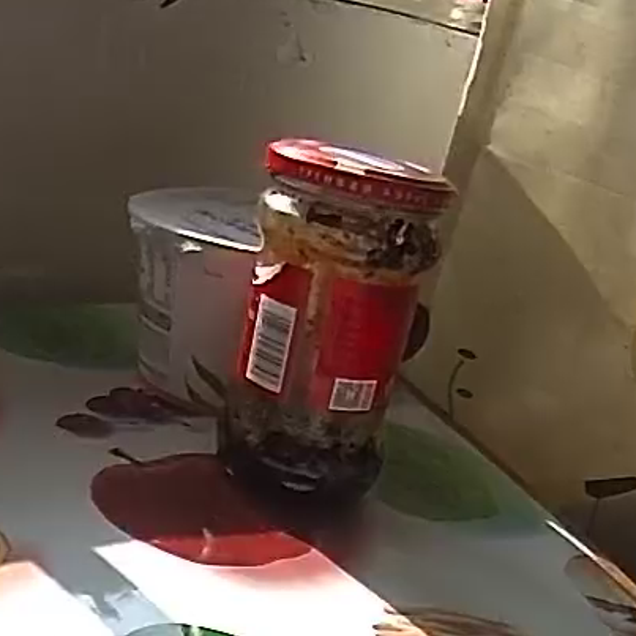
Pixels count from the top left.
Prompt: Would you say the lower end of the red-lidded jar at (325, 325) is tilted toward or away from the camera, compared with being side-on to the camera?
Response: Away from the camera

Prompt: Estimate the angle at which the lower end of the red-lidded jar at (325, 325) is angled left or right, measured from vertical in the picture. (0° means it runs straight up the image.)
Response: Left by 12°

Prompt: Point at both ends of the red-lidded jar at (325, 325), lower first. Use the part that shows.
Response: (287, 504) and (361, 149)

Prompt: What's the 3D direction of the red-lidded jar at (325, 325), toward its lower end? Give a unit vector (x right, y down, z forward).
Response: (-0.19, 0.93, 0.30)

